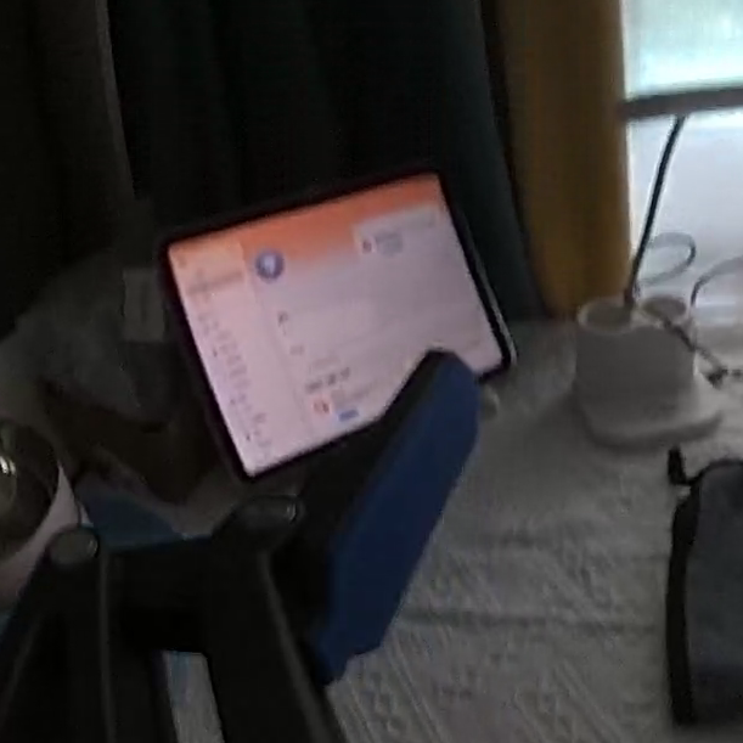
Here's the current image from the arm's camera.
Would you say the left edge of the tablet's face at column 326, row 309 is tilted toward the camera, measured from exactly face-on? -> Yes.
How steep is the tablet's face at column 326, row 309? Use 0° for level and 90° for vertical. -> 63 degrees.
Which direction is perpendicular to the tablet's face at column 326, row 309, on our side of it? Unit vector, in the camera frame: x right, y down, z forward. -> x=0.34, y=-0.04, z=-0.94
